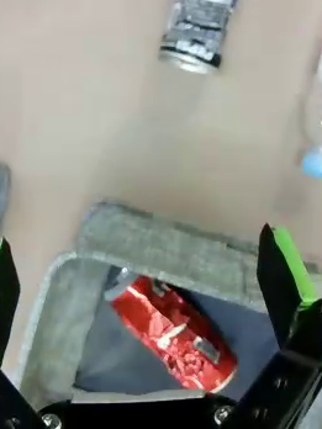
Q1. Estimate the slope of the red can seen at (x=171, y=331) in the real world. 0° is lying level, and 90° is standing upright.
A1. 2°.

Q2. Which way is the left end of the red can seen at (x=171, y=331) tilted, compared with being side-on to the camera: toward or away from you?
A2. Toward.

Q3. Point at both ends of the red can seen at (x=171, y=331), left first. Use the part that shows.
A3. (x=117, y=277) and (x=227, y=384)

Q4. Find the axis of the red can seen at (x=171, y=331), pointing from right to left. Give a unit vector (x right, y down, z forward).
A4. [-0.68, -0.72, -0.12]

